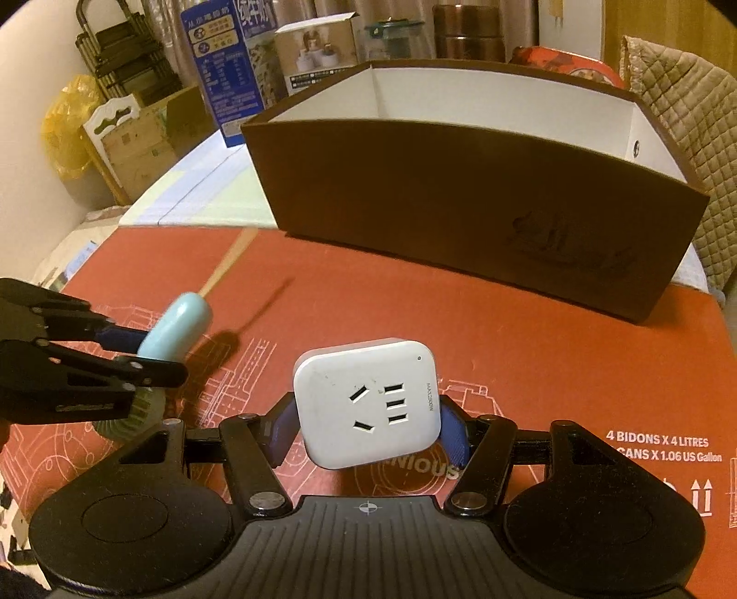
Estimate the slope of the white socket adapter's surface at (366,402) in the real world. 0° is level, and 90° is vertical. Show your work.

Normal (right, down, forward): x=0.19, y=-0.06, z=-0.98
Up: x=-0.14, y=-0.66, z=-0.74
Result: 43 deg

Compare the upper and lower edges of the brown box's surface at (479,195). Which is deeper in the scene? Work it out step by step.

Normal (right, down, forward): x=-0.44, y=0.73, z=-0.52
Result: the lower edge

